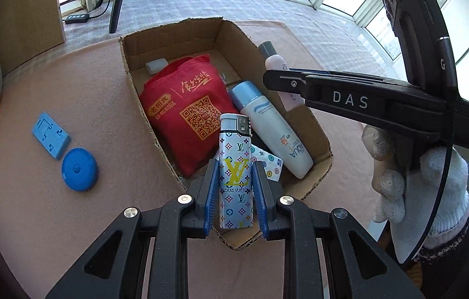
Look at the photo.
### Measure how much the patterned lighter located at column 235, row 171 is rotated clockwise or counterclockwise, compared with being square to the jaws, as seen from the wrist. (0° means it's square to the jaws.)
2 degrees CCW.

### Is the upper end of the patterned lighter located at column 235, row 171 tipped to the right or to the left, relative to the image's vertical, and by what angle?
1 degree left.

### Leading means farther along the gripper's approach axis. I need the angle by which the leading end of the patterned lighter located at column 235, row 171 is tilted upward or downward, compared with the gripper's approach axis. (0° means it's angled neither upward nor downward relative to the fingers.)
55 degrees up.

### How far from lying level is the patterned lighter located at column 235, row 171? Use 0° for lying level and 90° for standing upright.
9 degrees.

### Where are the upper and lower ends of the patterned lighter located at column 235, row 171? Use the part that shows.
column 233, row 113 and column 236, row 228

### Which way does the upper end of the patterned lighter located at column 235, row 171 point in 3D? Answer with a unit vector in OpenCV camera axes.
(-0.02, -0.99, 0.16)

